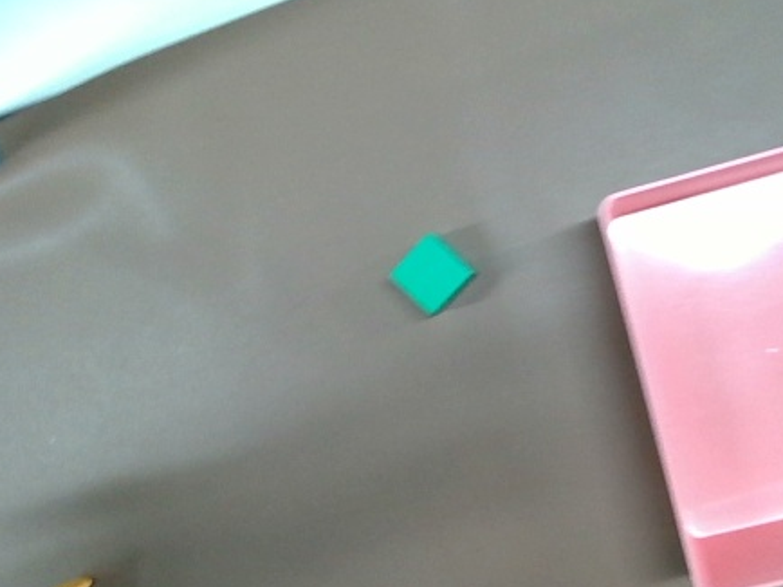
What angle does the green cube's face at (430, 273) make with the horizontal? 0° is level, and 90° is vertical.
1 deg

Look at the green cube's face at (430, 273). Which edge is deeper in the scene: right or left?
left

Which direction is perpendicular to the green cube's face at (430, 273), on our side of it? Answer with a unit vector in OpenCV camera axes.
[-0.25, 0.03, -0.97]

